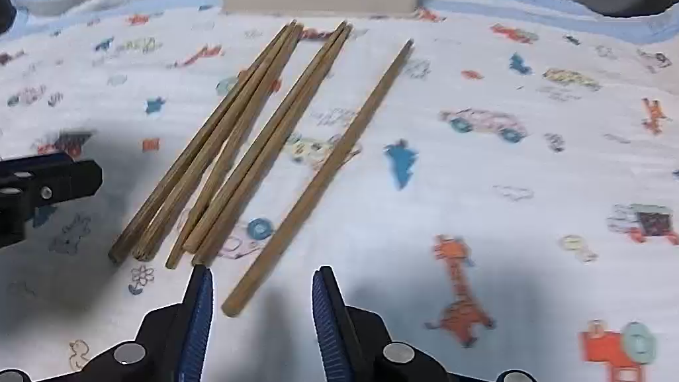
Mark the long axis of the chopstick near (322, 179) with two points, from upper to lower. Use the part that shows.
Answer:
(411, 41) and (227, 314)
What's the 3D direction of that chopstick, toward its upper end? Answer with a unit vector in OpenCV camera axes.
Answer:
(0.43, -0.68, 0.59)
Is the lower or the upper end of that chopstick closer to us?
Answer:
Lower.
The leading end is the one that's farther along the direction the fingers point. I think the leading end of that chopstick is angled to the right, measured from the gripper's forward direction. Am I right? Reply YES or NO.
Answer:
YES
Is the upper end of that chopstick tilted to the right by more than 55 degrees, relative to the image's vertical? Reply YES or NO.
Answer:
NO
